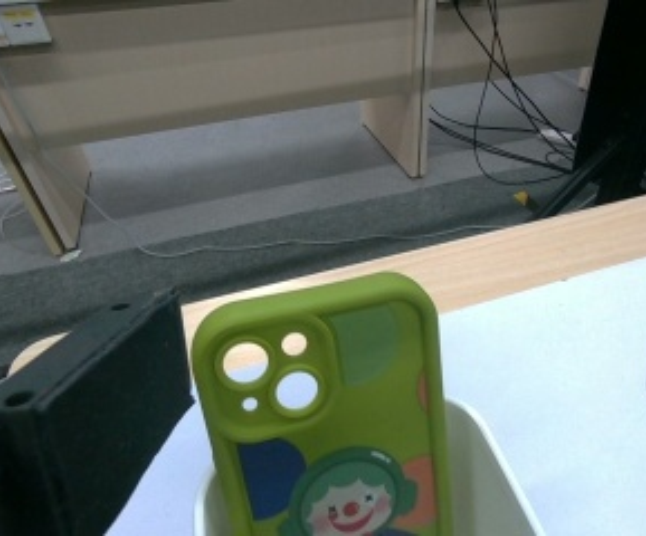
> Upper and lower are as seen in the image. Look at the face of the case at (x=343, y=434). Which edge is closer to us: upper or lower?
The upper edge.
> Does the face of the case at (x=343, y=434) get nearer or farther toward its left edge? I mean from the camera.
Nearer.
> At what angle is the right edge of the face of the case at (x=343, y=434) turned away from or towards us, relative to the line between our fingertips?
Away from us by 18 degrees.
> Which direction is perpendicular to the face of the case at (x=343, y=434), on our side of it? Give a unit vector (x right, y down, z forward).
(0.21, 0.27, -0.94)
